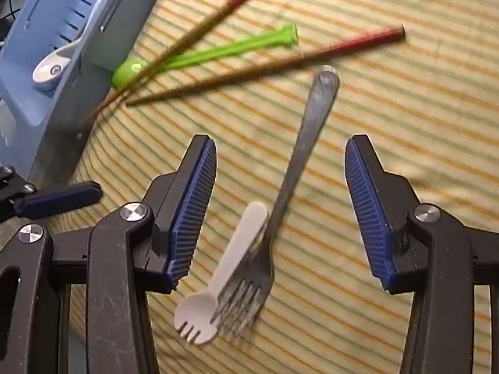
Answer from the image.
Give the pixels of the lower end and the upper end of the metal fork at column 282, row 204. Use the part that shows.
column 227, row 336 and column 331, row 66
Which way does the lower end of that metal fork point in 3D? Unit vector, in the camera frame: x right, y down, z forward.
(-0.35, 0.93, 0.11)
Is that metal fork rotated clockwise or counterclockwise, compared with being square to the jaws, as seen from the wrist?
Clockwise
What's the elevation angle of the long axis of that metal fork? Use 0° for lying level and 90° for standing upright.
1°
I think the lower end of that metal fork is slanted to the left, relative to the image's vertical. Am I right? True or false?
True
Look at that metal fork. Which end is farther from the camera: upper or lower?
The lower end
